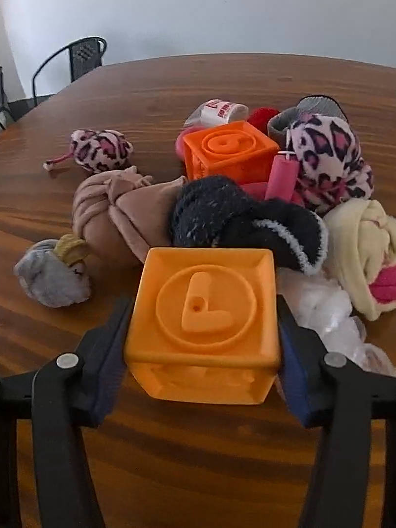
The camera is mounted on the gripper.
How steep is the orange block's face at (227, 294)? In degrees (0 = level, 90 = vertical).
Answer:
3 deg.
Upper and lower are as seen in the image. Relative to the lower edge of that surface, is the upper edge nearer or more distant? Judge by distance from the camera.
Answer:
More distant.
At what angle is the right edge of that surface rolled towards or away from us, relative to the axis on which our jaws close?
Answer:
Towards by 4 deg.
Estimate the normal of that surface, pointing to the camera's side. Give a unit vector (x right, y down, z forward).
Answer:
[-0.07, -0.63, -0.78]
